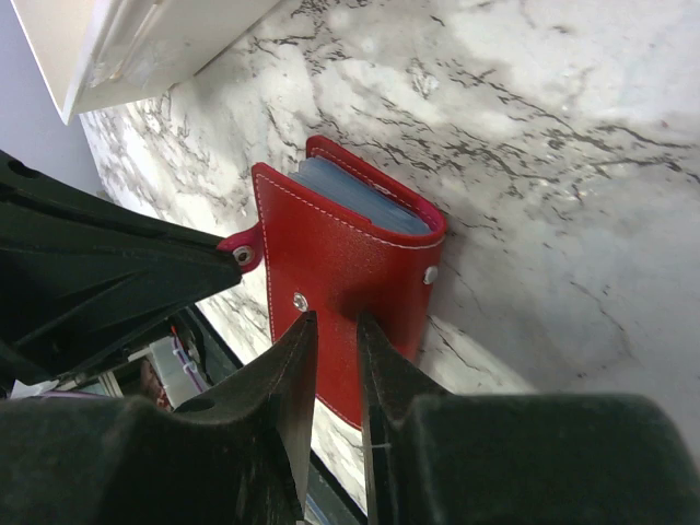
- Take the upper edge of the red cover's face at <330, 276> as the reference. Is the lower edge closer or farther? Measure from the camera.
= farther
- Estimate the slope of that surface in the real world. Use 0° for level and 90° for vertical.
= 10°
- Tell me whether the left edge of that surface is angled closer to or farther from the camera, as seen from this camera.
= farther from the camera
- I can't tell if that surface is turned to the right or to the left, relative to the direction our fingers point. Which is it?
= to the left
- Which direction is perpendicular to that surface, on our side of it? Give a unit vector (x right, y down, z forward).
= [-0.65, 0.42, -0.64]
